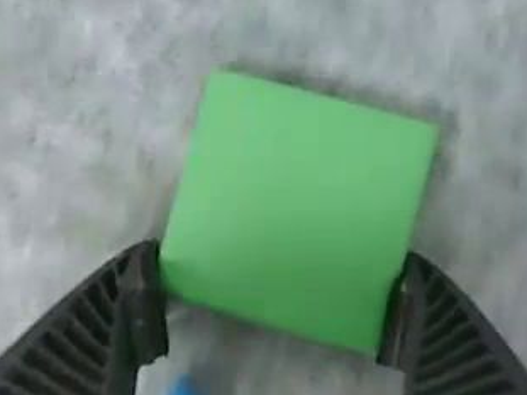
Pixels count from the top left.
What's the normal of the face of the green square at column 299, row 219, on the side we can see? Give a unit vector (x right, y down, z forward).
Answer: x=-0.10, y=0.08, z=-0.99
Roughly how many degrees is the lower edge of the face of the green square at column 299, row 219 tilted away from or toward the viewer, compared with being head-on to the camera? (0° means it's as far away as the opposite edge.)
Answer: away from the viewer by 7°
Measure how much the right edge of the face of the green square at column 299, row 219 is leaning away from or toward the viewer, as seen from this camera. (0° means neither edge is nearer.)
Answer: toward the viewer by 3°
